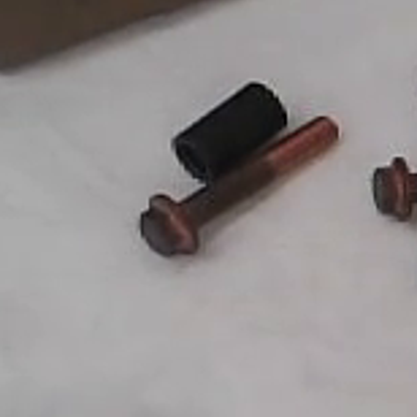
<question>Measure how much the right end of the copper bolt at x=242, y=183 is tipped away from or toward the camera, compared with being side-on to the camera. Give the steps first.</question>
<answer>Ends: right x=335, y=124; left x=147, y=243
Axis, left to right (right, down, forward): (0.75, -0.50, 0.44)
Result: 28 deg away</answer>
